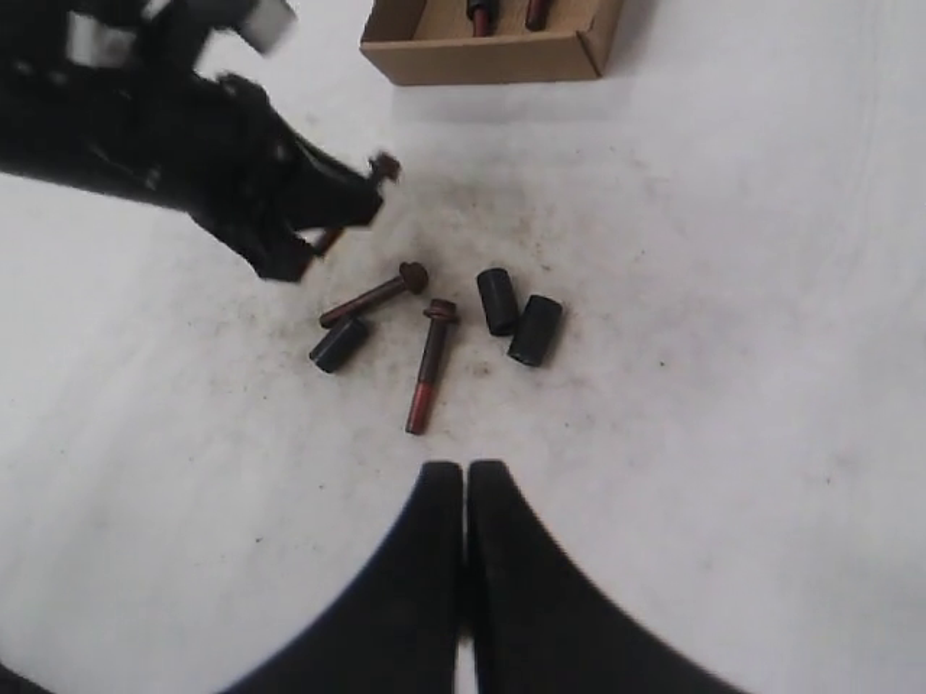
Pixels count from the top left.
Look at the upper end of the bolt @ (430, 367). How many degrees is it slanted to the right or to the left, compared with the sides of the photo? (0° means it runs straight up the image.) 13 degrees right
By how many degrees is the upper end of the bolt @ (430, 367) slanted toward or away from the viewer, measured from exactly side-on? 6 degrees away
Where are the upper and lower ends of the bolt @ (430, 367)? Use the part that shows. (445, 300) and (415, 434)
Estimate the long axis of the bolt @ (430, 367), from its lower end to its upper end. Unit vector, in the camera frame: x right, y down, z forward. (0.21, -0.97, 0.14)
